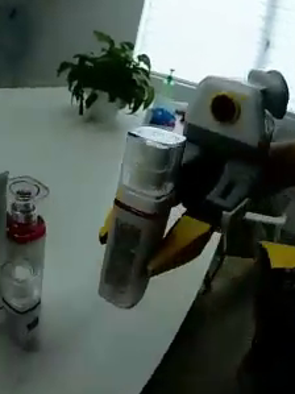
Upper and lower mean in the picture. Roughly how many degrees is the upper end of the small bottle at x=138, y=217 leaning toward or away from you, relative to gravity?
5 degrees away
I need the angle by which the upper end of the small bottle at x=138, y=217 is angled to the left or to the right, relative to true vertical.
4 degrees left
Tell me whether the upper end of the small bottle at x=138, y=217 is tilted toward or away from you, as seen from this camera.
toward
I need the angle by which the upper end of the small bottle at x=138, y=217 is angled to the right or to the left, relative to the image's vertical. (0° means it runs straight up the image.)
13 degrees right
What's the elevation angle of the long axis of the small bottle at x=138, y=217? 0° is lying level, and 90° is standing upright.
84 degrees
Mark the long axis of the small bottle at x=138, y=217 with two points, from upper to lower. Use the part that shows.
x=157, y=128 and x=116, y=306
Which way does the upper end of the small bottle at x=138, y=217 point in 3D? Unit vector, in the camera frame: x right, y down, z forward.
(0.20, -0.90, -0.38)
